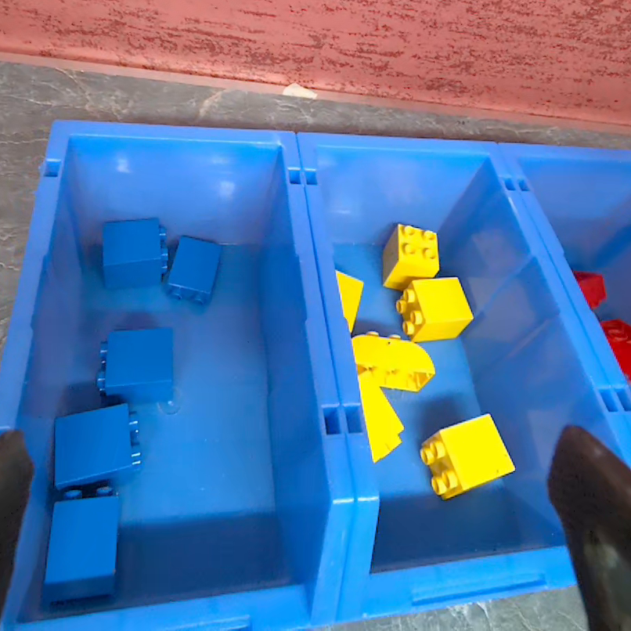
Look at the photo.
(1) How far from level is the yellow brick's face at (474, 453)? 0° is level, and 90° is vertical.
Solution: 3 degrees
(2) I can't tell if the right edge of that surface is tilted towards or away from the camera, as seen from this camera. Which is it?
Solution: away from the camera
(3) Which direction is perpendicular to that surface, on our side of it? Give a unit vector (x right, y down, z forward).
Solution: (0.22, -0.39, -0.89)
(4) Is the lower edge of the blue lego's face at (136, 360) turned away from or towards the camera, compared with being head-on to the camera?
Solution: towards the camera
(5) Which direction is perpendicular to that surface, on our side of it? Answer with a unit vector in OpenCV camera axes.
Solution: (0.20, -0.40, -0.90)
